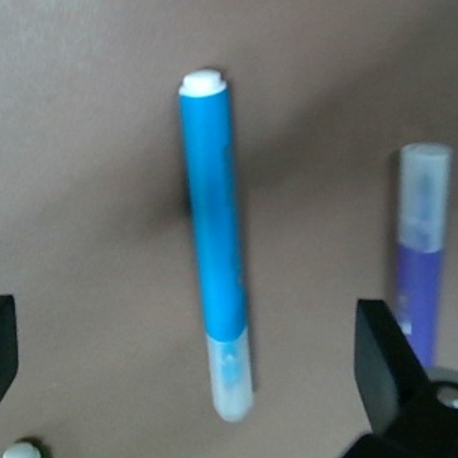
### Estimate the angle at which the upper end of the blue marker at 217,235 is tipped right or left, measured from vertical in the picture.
5 deg left.

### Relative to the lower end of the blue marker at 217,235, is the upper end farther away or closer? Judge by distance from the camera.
Closer.

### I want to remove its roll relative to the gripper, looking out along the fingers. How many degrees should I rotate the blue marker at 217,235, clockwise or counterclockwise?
Turn it 4 deg clockwise.

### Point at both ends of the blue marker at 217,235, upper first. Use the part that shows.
203,69 and 233,421

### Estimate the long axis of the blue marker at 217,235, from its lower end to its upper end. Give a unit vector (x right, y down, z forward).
x=-0.07, y=-0.90, z=-0.43

